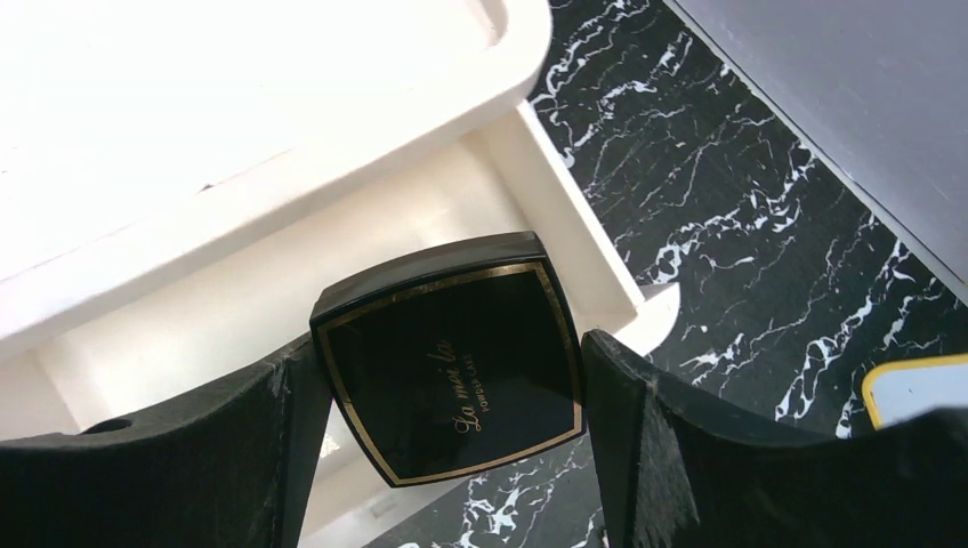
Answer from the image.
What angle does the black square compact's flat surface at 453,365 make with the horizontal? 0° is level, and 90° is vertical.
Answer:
30°.
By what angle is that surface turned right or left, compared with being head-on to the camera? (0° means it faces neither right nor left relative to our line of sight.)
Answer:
1° right.
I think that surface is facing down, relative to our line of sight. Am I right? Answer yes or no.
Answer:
Yes.
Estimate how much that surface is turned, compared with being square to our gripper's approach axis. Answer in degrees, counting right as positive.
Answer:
4
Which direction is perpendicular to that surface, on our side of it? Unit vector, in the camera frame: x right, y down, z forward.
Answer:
x=0.07, y=0.41, z=-0.91
